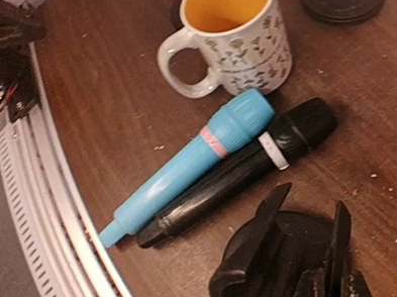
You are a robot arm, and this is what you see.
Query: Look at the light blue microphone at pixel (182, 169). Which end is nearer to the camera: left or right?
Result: the right end
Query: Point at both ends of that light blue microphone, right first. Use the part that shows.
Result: (265, 98) and (102, 243)
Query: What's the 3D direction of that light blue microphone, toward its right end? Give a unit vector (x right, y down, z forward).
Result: (0.74, -0.64, -0.19)
